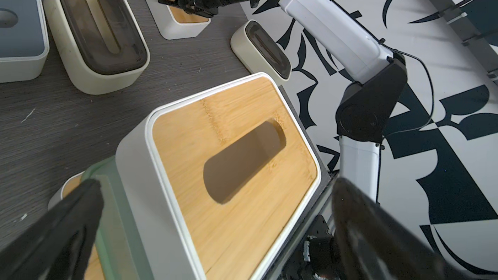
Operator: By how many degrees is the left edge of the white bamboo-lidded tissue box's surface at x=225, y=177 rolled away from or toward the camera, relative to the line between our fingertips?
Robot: 37 deg toward
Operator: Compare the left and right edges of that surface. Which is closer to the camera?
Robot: Left
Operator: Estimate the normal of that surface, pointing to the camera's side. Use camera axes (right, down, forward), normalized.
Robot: x=0.70, y=-0.32, z=-0.64
